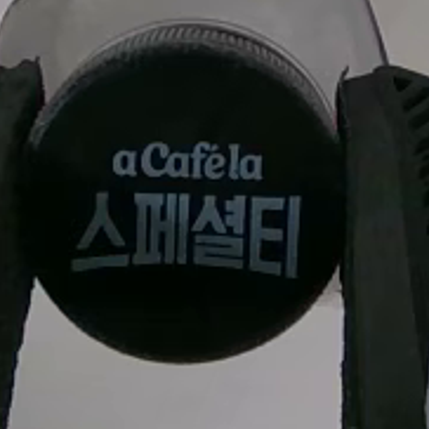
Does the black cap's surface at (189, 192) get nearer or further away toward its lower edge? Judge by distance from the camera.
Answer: Further away
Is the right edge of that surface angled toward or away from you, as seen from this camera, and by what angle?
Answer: Toward by 6 degrees
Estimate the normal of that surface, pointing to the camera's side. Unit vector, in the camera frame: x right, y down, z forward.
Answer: (-0.08, 0.22, -0.97)
